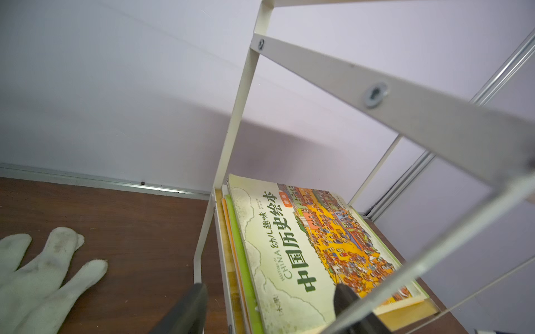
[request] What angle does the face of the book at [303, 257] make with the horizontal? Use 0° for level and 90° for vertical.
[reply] 2 degrees.
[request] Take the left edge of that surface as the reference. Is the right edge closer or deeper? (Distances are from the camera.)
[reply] Deeper.
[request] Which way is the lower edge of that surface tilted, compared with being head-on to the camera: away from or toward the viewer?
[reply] Toward.
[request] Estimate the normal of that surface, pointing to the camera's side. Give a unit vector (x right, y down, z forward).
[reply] [0.36, -0.80, -0.48]
